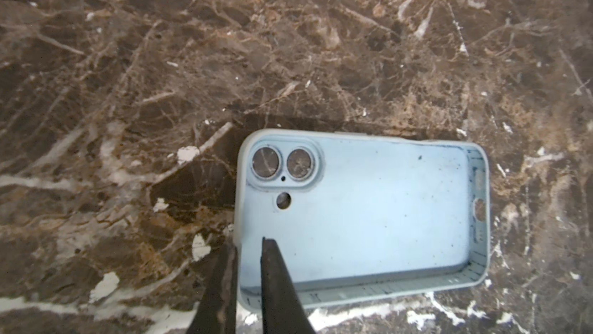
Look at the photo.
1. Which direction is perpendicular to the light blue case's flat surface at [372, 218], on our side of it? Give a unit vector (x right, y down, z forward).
x=0.43, y=0.13, z=-0.90
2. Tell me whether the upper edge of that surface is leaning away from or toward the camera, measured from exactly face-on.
toward the camera
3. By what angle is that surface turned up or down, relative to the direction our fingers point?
29 degrees up
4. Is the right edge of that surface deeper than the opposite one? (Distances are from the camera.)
yes
